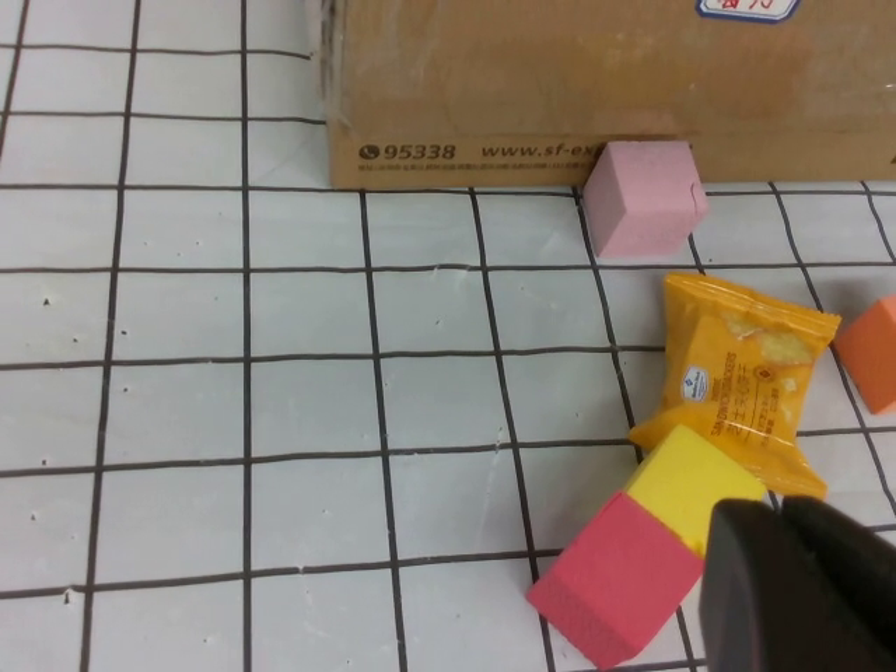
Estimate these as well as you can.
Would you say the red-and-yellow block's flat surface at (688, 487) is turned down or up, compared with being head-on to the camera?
up
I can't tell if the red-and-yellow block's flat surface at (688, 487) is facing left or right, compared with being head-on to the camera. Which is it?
right
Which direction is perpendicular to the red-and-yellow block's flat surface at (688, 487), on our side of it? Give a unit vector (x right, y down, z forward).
[0.14, -0.48, -0.87]
